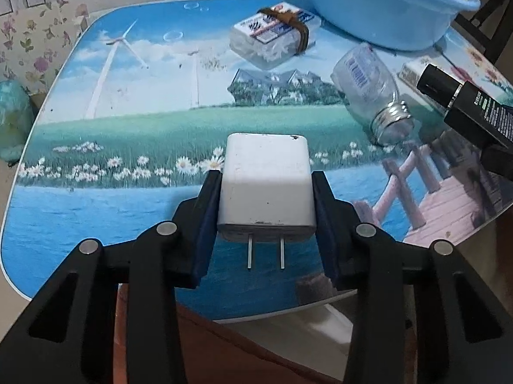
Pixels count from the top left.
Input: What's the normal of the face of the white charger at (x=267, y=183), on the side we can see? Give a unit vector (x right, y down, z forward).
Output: x=0.04, y=-0.43, z=-0.90
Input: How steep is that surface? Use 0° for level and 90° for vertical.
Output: 2°
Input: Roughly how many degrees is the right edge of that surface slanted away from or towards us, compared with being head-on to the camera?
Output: away from us by 4°
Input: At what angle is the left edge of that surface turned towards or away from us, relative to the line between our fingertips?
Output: towards us by 3°
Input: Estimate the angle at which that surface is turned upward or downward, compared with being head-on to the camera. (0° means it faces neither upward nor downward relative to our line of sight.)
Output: upward by 28°
